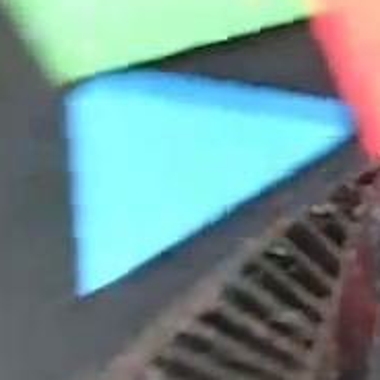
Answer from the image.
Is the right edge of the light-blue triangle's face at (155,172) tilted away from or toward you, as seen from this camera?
Toward.
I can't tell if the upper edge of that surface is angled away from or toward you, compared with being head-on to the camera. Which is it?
Toward.
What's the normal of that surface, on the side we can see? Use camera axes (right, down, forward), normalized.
x=-0.20, y=0.54, z=-0.82
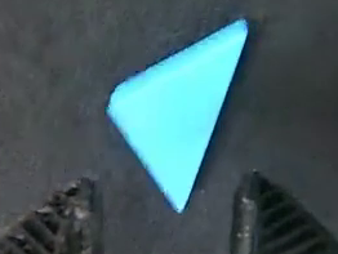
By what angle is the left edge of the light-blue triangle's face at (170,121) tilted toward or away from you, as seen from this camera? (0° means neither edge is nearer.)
0 degrees.
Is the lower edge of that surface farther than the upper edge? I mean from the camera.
Yes.
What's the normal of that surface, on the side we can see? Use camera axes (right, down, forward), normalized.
x=0.00, y=0.48, z=-0.88
